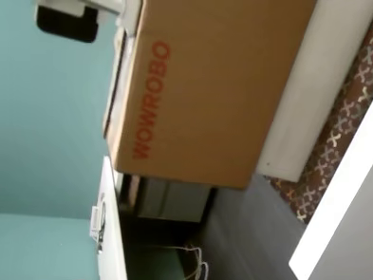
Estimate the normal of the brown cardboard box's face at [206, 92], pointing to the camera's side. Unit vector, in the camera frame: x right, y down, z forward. (0.17, 0.41, -0.90)
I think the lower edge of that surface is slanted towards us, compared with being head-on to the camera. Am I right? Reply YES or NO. NO
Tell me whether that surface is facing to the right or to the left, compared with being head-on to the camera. right
